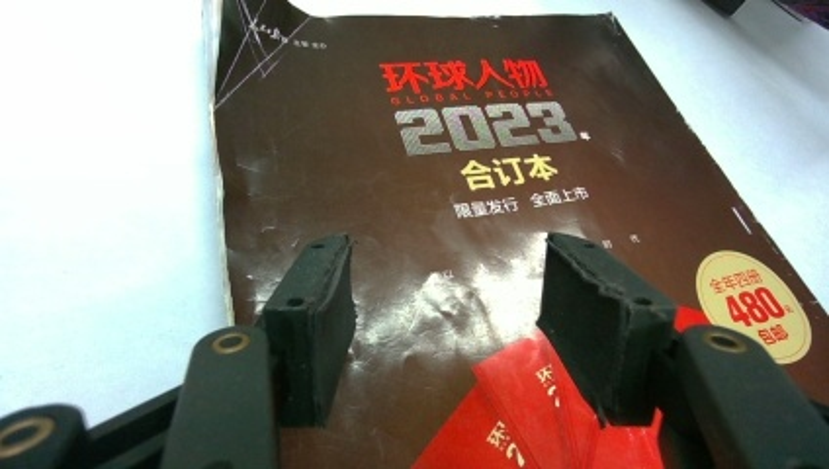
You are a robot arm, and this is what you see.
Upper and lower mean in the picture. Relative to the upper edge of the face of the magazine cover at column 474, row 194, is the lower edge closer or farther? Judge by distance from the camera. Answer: closer
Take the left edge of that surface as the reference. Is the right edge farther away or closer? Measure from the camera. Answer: farther away
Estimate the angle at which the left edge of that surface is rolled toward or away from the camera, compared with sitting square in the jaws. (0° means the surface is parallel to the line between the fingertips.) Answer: 11 deg toward the camera
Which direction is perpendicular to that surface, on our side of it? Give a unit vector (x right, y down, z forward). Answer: x=0.20, y=-0.47, z=-0.86
